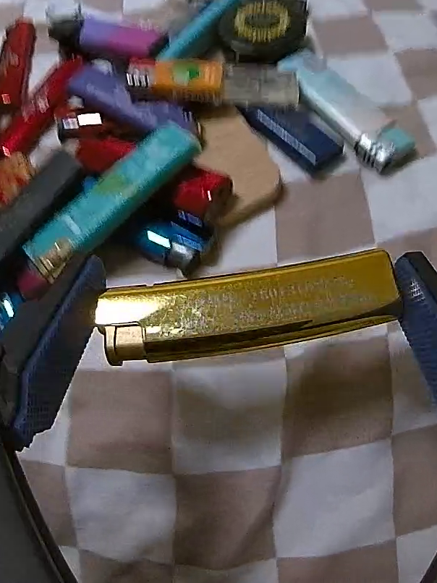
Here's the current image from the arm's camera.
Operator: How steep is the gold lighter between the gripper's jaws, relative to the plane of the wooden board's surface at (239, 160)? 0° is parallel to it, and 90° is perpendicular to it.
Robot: 4°.
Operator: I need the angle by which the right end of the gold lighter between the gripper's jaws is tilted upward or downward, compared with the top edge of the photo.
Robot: Up by 9°.
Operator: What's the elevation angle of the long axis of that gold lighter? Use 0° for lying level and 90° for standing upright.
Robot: 5°.
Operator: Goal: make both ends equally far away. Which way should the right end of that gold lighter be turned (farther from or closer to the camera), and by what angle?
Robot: Turn it closer to the camera by 3°.
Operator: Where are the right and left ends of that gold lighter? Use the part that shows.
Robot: (397, 282) and (96, 329)
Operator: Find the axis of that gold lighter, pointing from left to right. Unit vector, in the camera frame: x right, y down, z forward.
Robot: (0.99, -0.14, 0.00)
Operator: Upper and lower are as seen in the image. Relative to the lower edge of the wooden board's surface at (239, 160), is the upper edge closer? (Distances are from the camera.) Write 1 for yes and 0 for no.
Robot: 0
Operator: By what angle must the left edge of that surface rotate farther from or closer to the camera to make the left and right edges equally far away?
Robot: Turn it closer to the camera by 5°.
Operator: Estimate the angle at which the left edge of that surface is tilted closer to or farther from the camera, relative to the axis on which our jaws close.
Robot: Farther by 3°.
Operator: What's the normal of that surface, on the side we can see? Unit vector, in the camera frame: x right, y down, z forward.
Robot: (-0.12, -0.32, -0.94)
